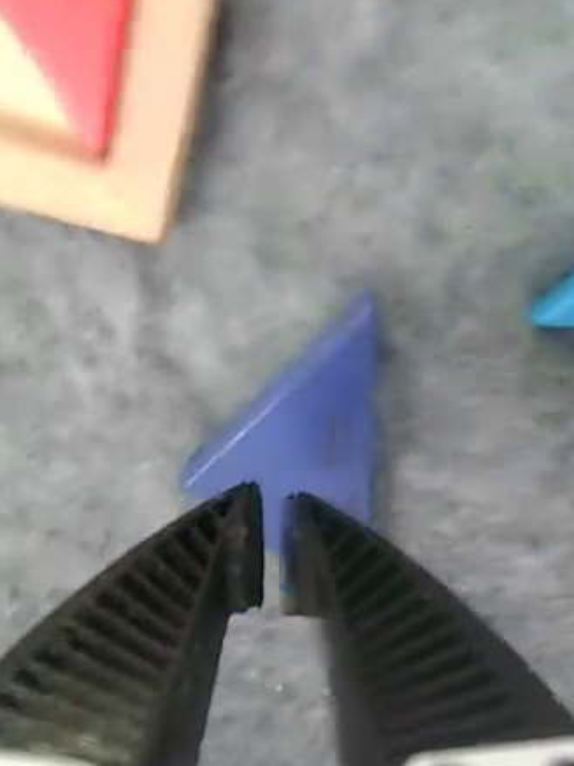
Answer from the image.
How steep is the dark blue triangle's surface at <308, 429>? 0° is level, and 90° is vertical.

3 degrees

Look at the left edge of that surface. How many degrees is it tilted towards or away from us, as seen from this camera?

4 degrees away

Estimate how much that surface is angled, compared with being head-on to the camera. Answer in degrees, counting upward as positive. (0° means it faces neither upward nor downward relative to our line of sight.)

-30

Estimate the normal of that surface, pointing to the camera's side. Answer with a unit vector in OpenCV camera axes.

x=-0.08, y=0.45, z=-0.89

